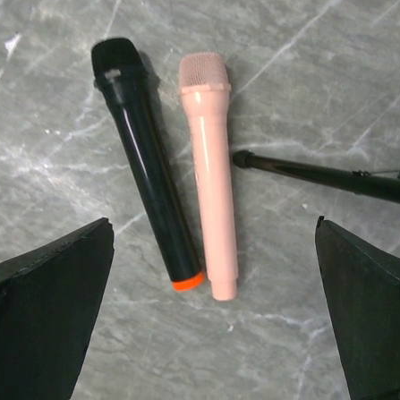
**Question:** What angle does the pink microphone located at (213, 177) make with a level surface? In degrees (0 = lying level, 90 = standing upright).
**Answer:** 5°

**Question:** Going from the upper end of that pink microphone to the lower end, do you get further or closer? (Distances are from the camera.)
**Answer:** Further

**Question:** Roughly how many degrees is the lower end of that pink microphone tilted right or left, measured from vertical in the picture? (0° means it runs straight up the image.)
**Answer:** 7° right

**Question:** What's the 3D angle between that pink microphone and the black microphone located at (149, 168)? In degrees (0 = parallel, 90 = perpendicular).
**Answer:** 10°

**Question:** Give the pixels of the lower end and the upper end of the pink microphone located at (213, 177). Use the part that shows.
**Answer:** (228, 300) and (199, 52)

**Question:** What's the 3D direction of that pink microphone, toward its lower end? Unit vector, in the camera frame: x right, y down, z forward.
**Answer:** [0.12, 0.96, 0.24]

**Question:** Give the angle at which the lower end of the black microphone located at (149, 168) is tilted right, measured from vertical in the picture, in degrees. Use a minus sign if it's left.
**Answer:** 18

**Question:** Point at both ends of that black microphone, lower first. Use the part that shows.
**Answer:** (189, 289) and (107, 39)

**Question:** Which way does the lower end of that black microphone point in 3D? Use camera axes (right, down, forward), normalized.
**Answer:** [0.29, 0.94, 0.20]

